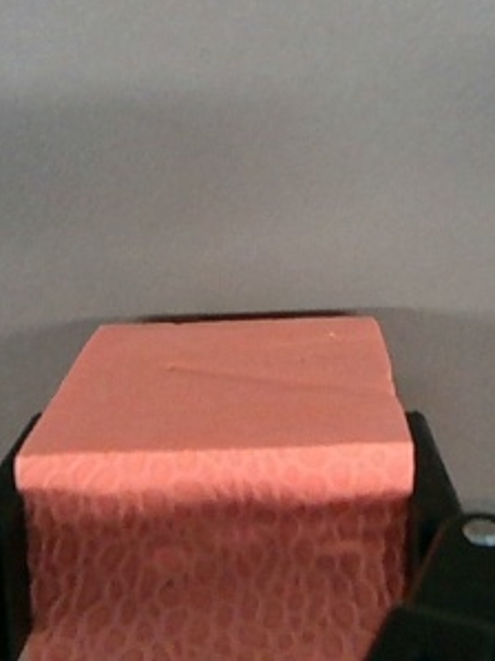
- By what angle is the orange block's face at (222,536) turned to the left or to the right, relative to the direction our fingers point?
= Left by 1 degree
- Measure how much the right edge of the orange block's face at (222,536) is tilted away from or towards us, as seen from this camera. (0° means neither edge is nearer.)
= Towards by 4 degrees
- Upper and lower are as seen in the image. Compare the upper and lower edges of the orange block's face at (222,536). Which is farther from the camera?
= Lower
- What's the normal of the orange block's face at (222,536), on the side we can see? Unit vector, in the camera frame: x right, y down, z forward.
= [-0.05, 0.25, -0.97]
